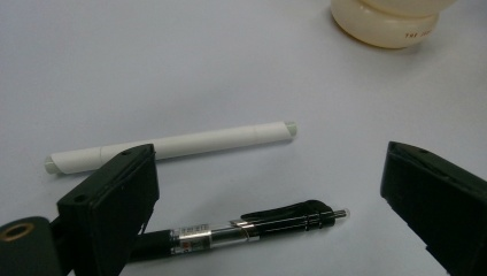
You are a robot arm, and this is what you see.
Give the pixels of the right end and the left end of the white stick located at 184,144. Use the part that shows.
297,131 and 44,161
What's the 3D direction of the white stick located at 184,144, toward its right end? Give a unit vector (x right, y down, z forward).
x=0.97, y=-0.11, z=0.22
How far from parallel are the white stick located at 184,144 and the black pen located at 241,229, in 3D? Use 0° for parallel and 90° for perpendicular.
1 degree
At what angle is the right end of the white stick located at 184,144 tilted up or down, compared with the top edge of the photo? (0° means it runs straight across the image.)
Up by 7 degrees
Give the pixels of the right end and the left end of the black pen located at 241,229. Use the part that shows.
345,205 and 130,254
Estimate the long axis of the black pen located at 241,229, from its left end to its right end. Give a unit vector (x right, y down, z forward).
x=0.96, y=-0.13, z=0.23
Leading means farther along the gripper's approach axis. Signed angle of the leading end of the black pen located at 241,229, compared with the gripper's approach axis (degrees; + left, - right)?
-75
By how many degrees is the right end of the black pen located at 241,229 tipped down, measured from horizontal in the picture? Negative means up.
-13
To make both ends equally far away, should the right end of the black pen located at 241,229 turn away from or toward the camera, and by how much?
Turn it toward the camera by 11 degrees
